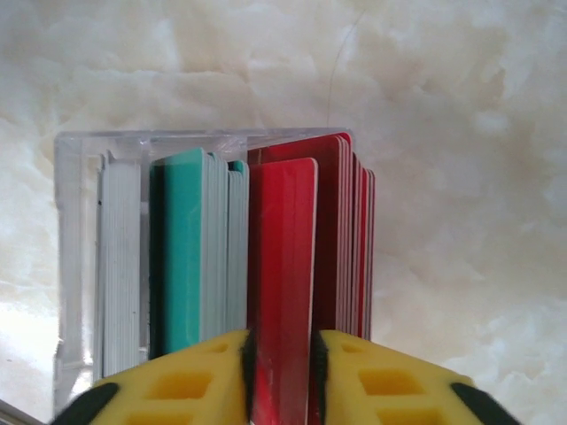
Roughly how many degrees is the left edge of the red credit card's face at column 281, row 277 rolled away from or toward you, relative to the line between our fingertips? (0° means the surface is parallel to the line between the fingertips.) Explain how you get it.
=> Normal (right, down, forward): x=-0.67, y=-0.04, z=-0.74
Line between the fingertips: x=1.00, y=0.00, z=0.00
Result: away from me by 42°
